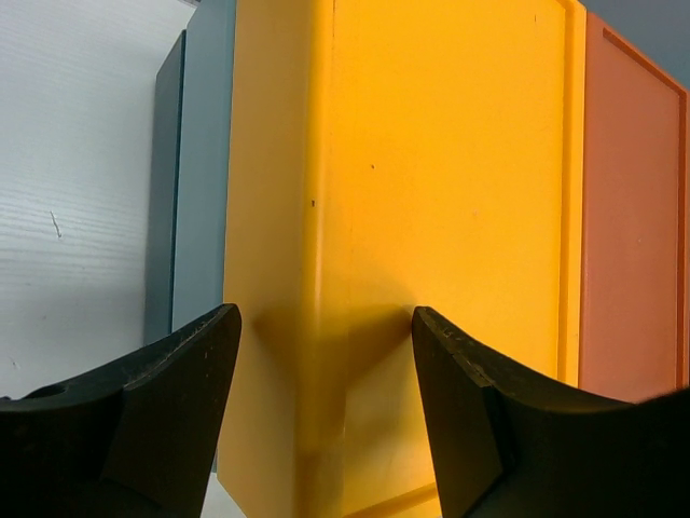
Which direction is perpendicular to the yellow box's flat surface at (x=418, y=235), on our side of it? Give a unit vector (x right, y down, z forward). [0.59, -0.02, -0.81]
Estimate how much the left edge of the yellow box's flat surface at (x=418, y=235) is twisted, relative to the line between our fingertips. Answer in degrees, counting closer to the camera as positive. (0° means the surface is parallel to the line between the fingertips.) 36
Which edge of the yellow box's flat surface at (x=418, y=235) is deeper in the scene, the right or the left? Right
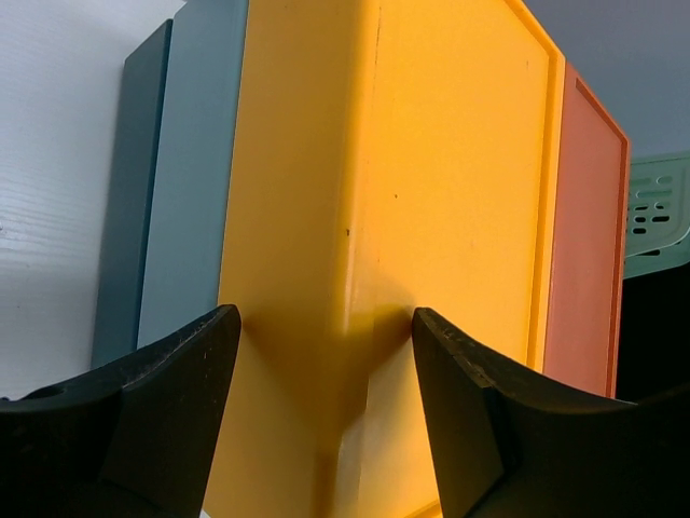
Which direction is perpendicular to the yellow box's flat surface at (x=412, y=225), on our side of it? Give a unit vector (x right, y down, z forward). [0.72, 0.01, -0.70]
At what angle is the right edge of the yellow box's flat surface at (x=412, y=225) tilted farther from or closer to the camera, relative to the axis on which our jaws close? Farther by 45 degrees
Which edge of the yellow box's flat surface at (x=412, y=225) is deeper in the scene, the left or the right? Right
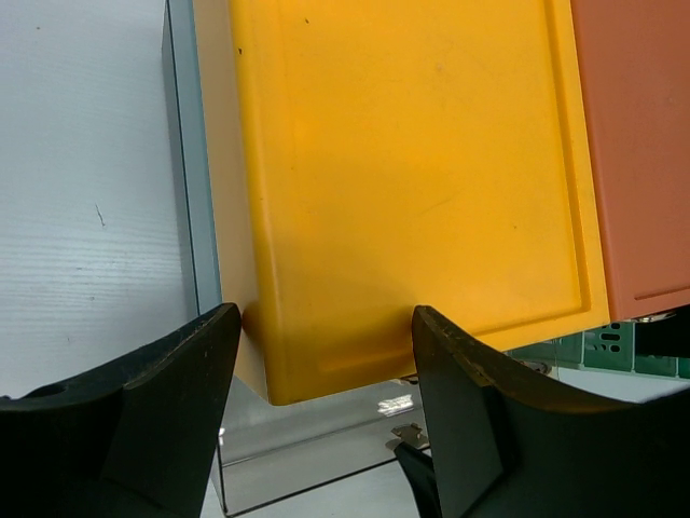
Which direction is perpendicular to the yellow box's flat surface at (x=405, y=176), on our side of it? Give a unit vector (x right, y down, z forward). [0.40, -0.05, -0.92]
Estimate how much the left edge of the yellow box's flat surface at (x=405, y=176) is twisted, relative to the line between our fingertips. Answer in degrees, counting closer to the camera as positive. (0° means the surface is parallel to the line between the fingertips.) 23
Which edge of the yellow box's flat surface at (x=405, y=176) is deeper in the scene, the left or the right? Right
